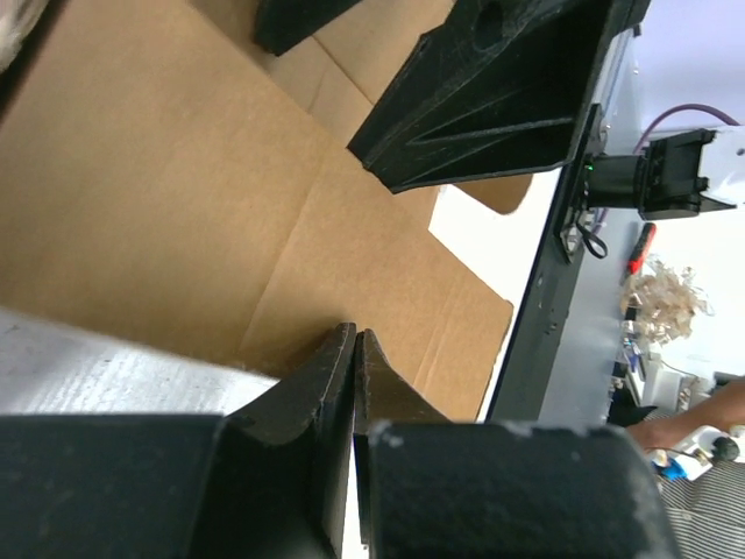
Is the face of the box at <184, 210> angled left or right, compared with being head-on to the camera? Right
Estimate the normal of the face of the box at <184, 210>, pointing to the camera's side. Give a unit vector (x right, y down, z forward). [0.72, 0.22, -0.66]
